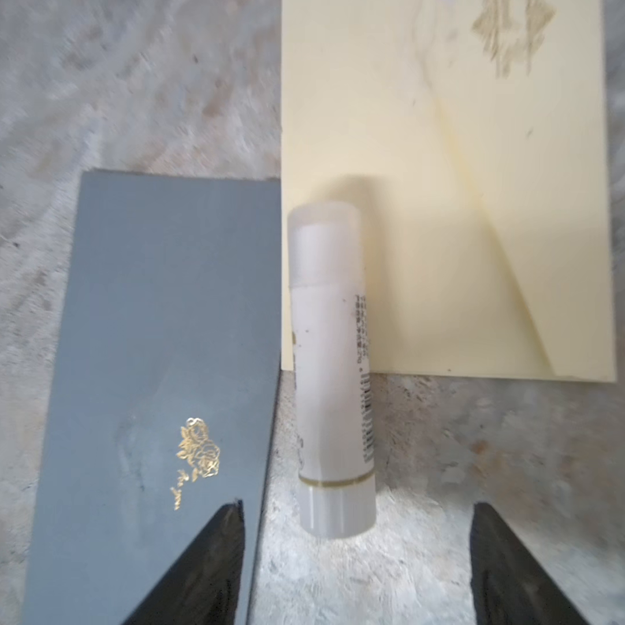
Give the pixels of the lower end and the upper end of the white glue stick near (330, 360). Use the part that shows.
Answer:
(341, 538) and (321, 201)
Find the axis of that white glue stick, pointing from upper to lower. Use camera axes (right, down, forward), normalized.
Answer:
(0.07, 1.00, 0.02)
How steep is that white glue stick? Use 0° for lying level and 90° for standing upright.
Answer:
4 degrees.
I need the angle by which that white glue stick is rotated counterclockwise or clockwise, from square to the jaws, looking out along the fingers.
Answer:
4 degrees CCW.
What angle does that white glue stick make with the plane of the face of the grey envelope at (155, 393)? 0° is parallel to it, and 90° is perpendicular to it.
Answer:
5 degrees.
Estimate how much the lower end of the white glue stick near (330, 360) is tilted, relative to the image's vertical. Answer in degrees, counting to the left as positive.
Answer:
-3
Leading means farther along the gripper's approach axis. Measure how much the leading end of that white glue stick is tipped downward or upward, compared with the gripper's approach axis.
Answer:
63 degrees up.
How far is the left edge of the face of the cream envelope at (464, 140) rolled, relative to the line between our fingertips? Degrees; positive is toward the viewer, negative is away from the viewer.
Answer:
-17
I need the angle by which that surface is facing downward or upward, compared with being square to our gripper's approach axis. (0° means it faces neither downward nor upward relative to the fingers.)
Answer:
29 degrees up.
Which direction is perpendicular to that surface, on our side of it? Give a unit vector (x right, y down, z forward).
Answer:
(-0.36, -0.03, -0.93)
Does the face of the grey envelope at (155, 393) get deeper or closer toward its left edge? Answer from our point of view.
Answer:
Deeper.
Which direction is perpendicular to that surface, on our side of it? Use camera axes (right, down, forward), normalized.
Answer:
(-0.37, -0.05, -0.93)
